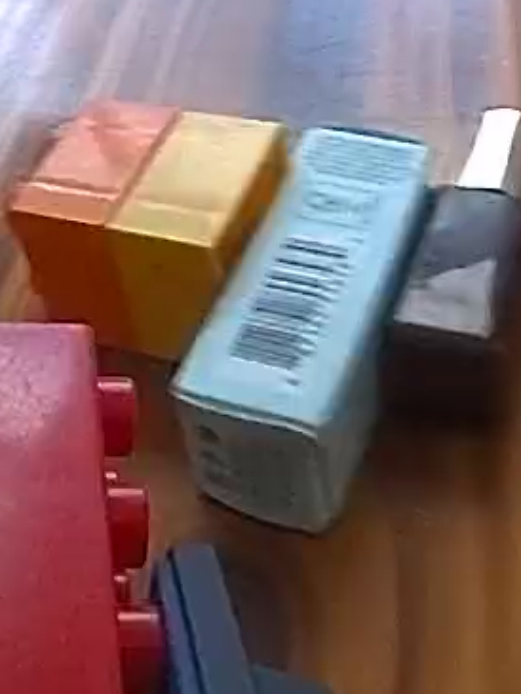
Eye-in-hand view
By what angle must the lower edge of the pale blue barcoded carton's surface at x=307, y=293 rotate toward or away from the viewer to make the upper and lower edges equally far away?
turn it away from the viewer by 42 degrees
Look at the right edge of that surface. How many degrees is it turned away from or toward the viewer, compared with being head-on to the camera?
toward by 4 degrees
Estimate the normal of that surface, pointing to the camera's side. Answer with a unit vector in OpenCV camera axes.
[-0.08, -0.64, -0.77]
